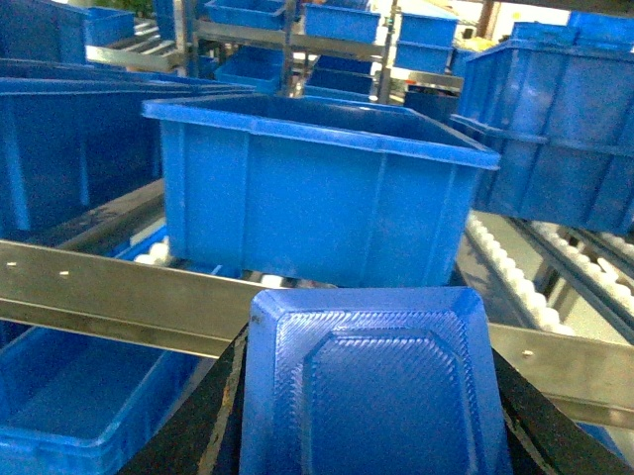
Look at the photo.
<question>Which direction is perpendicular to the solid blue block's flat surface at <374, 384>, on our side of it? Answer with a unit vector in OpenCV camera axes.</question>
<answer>[0.06, -0.25, -0.97]</answer>
